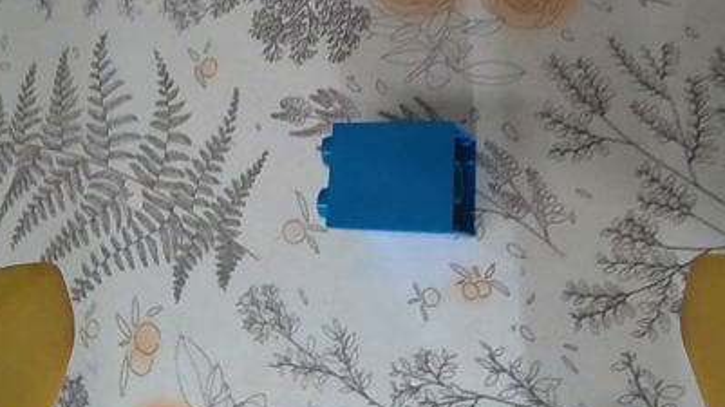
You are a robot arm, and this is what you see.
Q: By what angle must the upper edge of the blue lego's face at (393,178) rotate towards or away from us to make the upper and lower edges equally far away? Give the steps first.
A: Normal (right, down, forward): (-0.35, -0.09, -0.93)
Result: Turn it 8 deg towards us.
